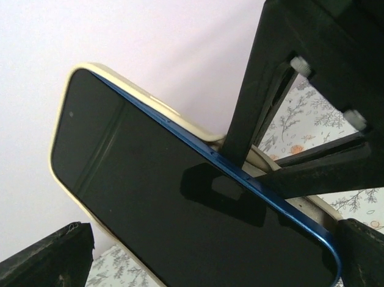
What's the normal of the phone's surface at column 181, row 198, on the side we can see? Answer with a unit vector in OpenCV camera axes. x=-0.49, y=0.18, z=-0.85
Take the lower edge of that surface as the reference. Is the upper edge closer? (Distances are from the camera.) yep
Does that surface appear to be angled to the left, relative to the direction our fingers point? yep
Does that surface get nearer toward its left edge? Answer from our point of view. nope
